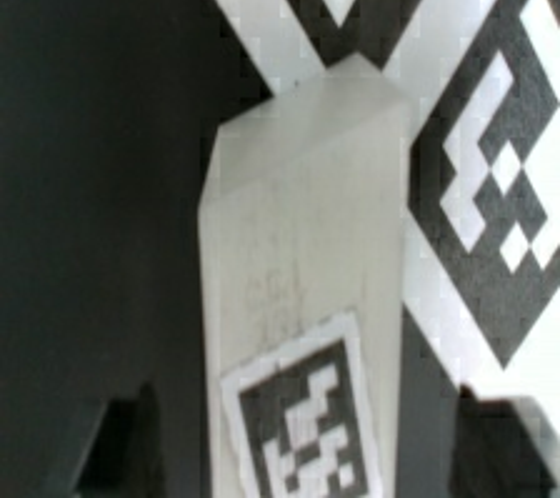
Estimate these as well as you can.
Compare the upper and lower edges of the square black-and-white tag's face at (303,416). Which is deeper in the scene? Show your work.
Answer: Normal (right, down, forward): (0.05, 0.38, -0.92)
Result: Lower
